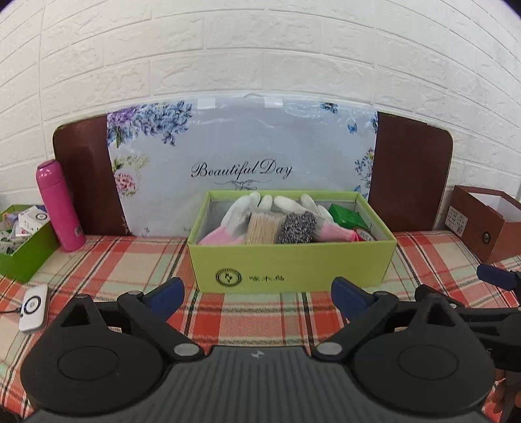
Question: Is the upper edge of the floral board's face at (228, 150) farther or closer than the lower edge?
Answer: closer

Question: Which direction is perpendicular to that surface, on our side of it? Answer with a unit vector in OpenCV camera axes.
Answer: [0.04, 0.45, -0.89]

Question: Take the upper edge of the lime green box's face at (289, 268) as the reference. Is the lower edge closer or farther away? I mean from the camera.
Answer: farther away

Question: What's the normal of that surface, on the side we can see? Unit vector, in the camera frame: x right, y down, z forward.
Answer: [0.02, 0.51, -0.86]

